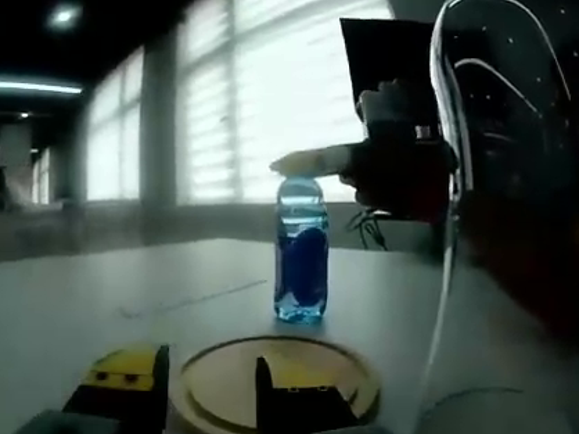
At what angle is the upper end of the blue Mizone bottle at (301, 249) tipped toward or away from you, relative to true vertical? 7 degrees away
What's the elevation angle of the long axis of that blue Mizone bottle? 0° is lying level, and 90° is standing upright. 83 degrees
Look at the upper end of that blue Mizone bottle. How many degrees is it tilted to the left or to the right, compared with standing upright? 0 degrees
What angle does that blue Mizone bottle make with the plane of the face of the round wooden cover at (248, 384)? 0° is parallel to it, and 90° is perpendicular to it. 83 degrees
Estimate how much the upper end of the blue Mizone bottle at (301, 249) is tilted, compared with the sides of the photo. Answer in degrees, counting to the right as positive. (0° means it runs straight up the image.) 0
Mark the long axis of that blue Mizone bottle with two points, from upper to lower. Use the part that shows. (300, 176) and (299, 322)
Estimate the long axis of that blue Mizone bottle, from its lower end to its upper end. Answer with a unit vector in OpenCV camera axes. [-0.01, -1.00, 0.07]
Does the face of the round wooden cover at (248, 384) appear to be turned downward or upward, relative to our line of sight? Up
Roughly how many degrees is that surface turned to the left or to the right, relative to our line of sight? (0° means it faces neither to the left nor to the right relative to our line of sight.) 1 degree right
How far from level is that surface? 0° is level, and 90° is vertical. 0 degrees
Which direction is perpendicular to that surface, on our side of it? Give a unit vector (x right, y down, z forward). [-0.01, -1.00, -0.04]
